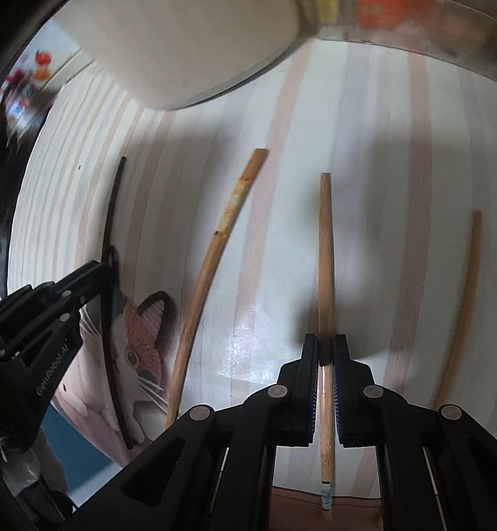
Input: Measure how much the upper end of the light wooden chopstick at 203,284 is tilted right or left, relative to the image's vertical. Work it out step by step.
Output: Ends: upper 262,147; lower 170,429
Result: right by 18°
